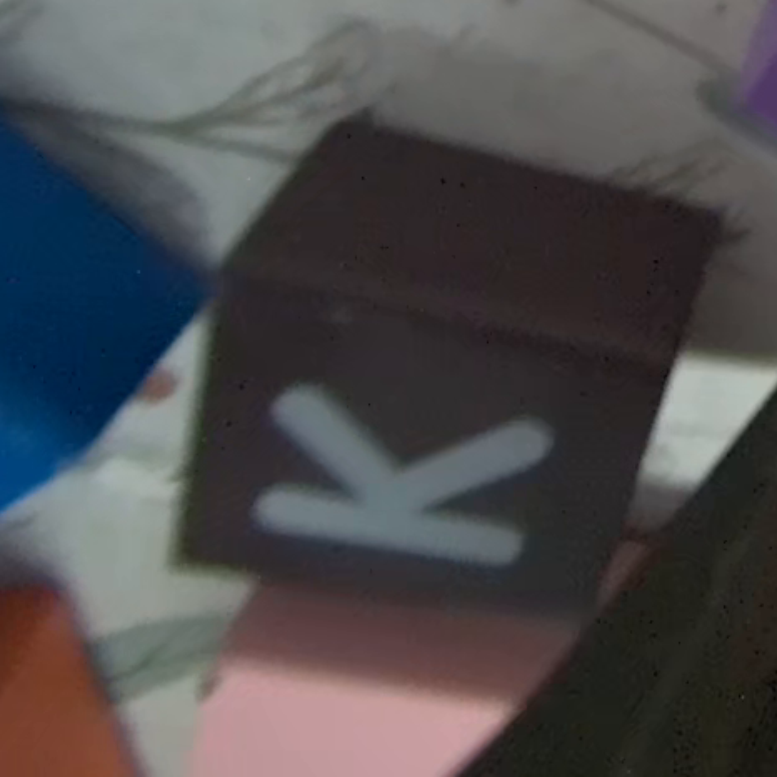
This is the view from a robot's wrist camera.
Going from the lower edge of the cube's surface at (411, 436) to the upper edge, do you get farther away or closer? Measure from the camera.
closer

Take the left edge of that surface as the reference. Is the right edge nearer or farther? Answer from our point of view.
nearer

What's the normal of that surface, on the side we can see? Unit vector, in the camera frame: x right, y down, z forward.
[-0.36, 0.68, -0.64]

